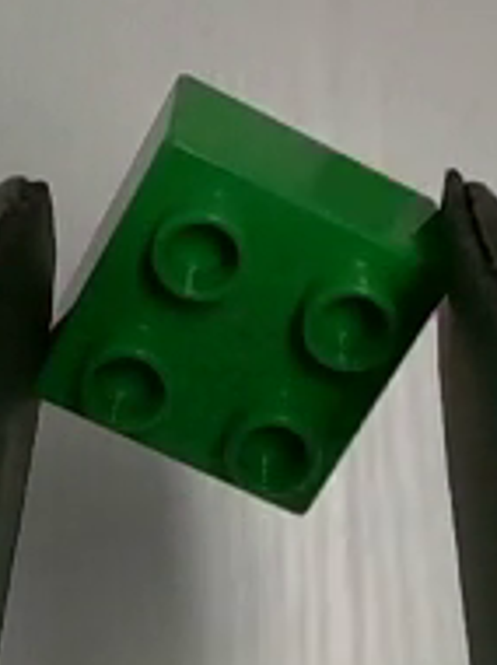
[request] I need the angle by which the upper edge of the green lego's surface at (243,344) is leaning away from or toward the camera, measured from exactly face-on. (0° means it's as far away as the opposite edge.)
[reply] 23° toward the camera
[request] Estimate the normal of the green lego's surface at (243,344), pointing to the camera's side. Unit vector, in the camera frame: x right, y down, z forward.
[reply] (-0.06, 0.39, -0.92)
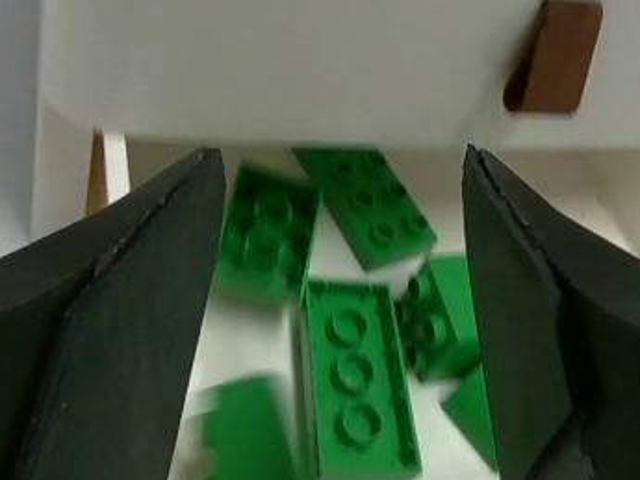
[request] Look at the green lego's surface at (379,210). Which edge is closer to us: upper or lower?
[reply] The lower edge
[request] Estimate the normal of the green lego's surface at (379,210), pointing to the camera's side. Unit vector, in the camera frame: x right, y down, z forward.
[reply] (0.27, -0.50, -0.83)
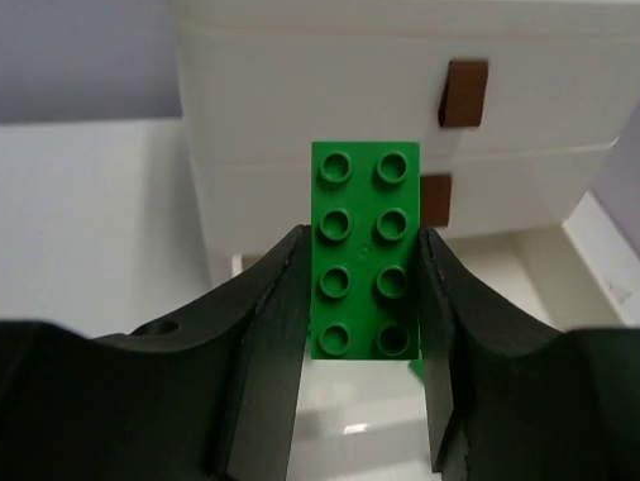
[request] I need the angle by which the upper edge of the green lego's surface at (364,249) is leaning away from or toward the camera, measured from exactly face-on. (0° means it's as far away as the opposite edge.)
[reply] 2° toward the camera
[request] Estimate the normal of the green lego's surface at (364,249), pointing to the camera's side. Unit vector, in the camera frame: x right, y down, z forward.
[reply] (-0.10, 0.01, -0.99)
